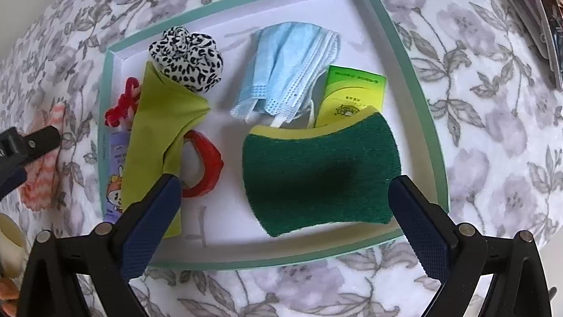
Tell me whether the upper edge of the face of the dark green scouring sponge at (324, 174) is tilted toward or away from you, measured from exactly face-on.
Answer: Toward
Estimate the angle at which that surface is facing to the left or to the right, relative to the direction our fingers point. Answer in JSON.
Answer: {"direction": "left", "degrees": 13}
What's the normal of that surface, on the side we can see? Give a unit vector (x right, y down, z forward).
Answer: (-0.22, 0.22, -0.95)
